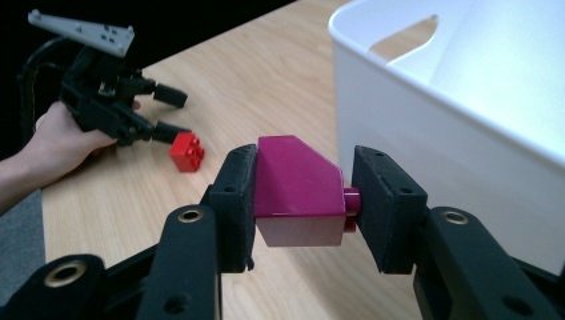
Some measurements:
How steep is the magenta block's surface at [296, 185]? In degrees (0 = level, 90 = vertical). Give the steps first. Normal (right, down, forward): x=-0.08, y=-0.54, z=-0.84
Up: x=-0.15, y=-0.66, z=-0.74
Result: 10 degrees.
